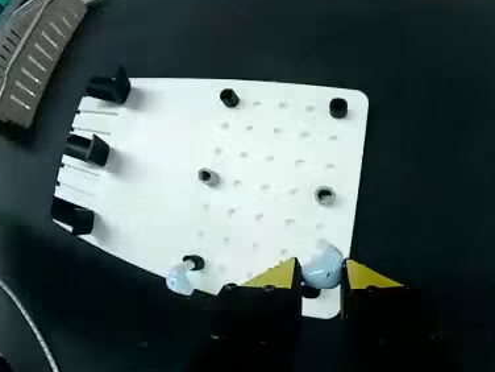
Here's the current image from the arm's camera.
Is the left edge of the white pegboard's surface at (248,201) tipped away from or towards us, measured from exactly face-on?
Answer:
away
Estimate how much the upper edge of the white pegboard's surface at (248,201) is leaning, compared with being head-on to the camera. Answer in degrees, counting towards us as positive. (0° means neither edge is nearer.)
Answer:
-7
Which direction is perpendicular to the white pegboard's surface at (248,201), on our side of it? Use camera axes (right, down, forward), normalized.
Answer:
(-0.31, -0.17, -0.93)
